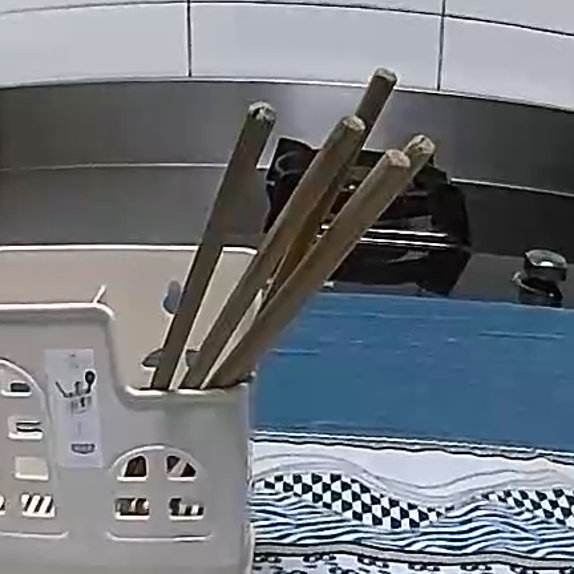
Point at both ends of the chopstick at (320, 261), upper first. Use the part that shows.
(425, 135) and (215, 390)
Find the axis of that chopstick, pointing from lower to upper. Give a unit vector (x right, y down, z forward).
[0.48, -0.60, -0.64]
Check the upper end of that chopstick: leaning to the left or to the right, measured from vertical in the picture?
Right.
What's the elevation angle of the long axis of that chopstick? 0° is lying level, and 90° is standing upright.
56°.
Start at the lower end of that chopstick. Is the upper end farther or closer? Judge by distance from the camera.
Closer.
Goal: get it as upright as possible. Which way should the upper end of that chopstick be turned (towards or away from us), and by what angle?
Turn it 21° away from us.
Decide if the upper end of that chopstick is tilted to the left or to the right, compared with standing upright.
Right.
